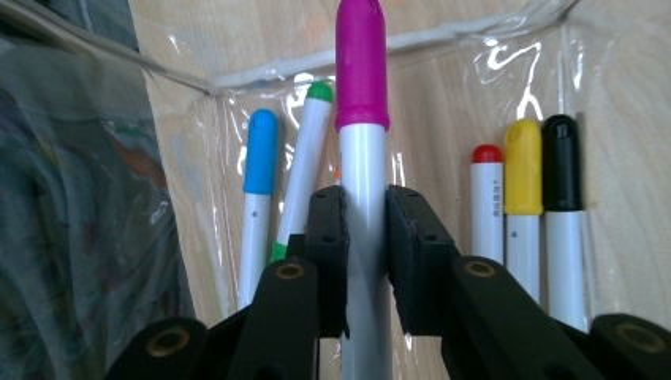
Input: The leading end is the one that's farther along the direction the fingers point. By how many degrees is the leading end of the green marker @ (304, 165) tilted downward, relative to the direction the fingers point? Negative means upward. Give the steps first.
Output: Ends: upper (321, 82); lower (288, 247)
Axis, lower to upper (right, down, forward): [0.21, -0.98, -0.05]
Fingers: [-0.01, -0.31, 0.95]
Result: -75
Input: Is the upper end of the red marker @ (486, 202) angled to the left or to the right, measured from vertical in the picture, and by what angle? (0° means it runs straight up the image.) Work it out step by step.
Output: Ends: upper (486, 144); lower (486, 261)
Result: 0°
